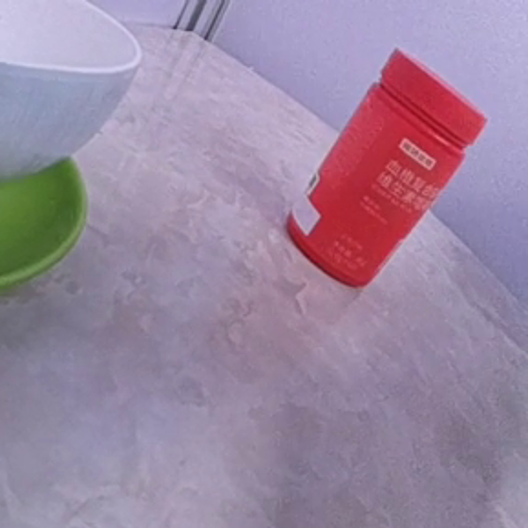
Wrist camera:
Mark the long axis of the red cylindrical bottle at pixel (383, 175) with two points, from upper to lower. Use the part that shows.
(444, 82) and (318, 266)

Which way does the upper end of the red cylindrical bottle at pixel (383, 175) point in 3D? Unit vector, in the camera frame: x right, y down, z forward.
x=0.54, y=-0.74, z=-0.40

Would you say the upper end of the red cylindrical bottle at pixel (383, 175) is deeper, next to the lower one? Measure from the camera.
Nope.

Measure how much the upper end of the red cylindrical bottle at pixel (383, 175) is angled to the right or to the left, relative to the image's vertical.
34 degrees to the right.

